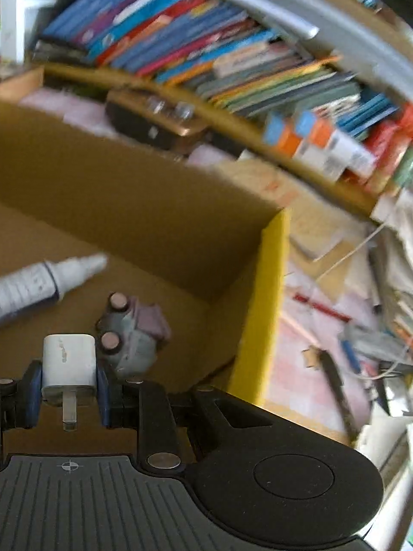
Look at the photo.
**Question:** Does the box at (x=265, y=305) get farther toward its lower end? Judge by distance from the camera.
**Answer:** no

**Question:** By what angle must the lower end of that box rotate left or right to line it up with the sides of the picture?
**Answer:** turn it right by 10 deg

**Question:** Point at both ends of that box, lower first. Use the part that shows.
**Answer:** (x=241, y=401) and (x=276, y=208)

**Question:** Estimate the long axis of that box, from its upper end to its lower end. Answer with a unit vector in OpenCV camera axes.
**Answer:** [-0.25, 0.68, -0.69]

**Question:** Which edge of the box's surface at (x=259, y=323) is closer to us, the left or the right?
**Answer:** the right edge

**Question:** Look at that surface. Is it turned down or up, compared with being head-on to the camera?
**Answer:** up

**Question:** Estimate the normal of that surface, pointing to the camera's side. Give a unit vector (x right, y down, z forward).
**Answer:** [-0.80, -0.55, -0.25]

